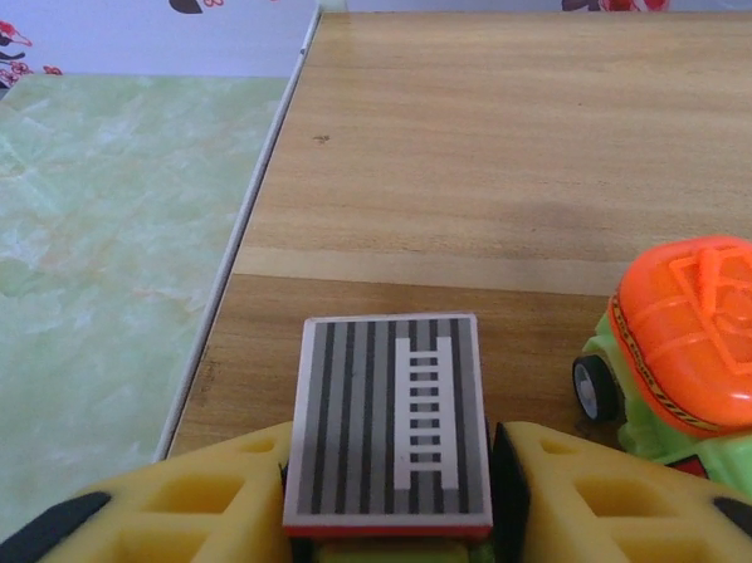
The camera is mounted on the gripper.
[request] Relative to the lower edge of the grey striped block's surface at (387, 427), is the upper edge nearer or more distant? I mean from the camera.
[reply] More distant.
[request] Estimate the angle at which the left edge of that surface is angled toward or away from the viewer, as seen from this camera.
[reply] 7° away.
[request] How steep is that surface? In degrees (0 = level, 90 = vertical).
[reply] 2°.
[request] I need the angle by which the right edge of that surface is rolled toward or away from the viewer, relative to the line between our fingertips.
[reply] 5° toward.
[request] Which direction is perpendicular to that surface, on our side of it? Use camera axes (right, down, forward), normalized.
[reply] (-0.14, -0.51, -0.85)
